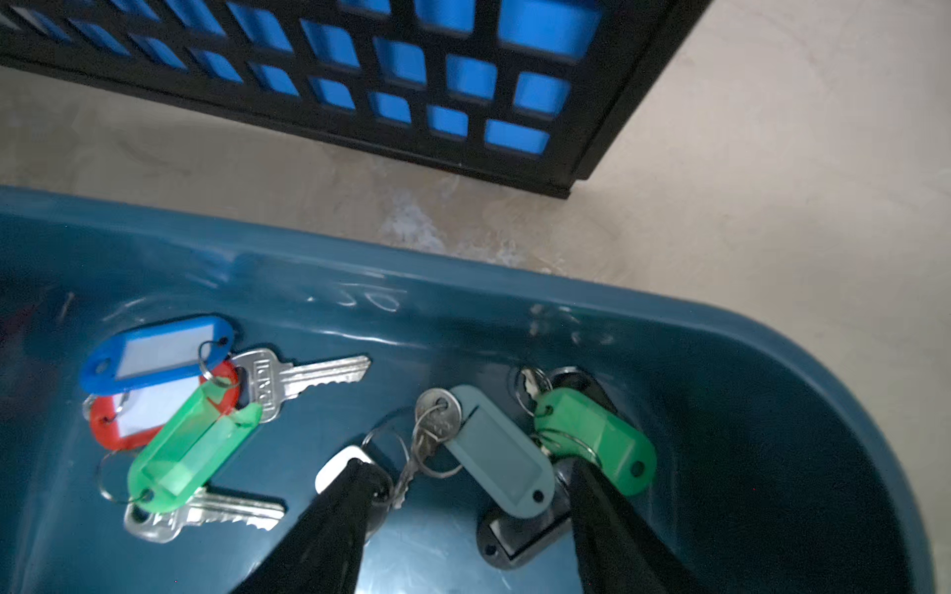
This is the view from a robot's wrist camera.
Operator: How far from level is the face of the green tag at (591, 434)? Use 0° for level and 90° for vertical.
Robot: 15 degrees
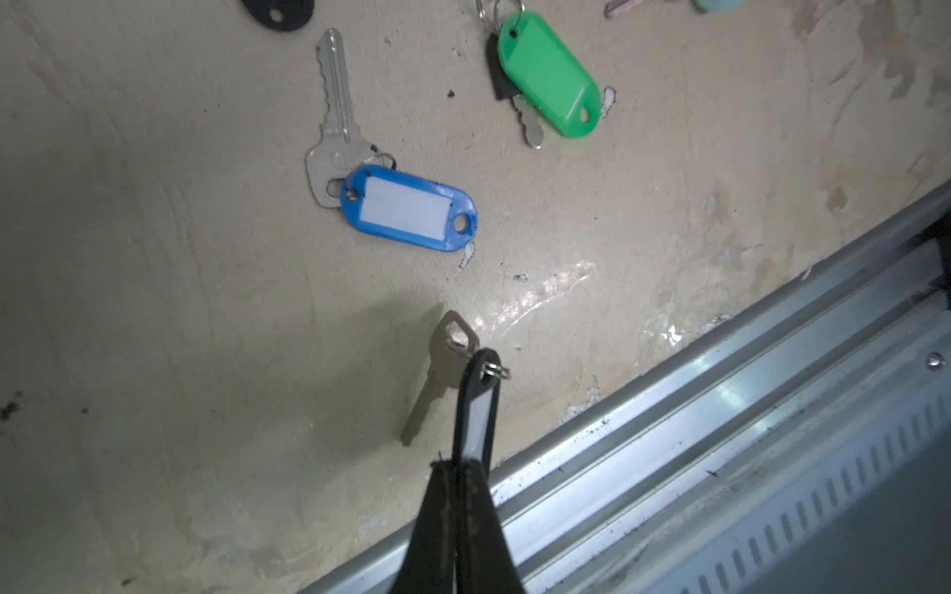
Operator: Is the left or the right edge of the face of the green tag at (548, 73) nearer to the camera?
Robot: left
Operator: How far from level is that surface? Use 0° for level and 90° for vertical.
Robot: 1 degree
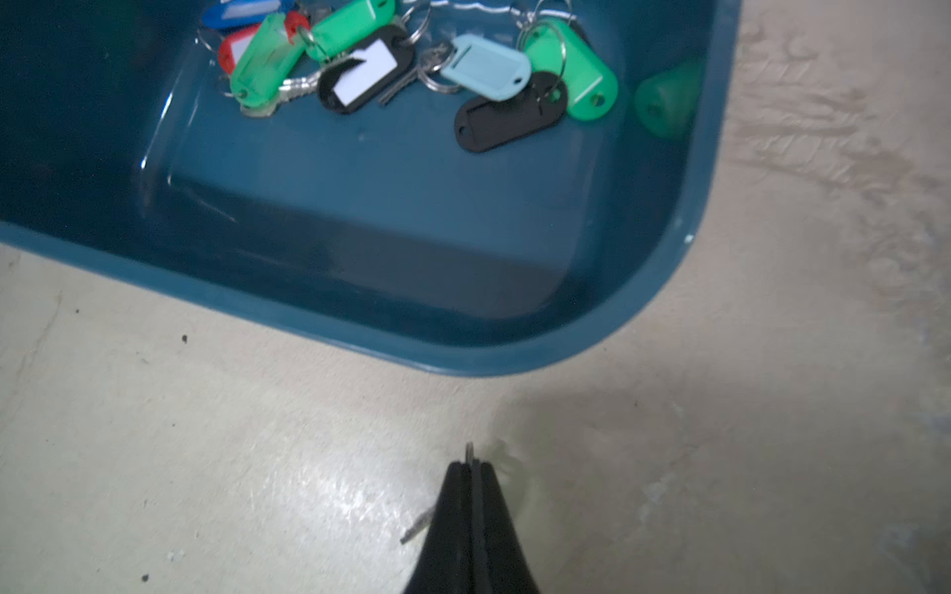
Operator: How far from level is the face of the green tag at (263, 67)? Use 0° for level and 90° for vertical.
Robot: 11 degrees
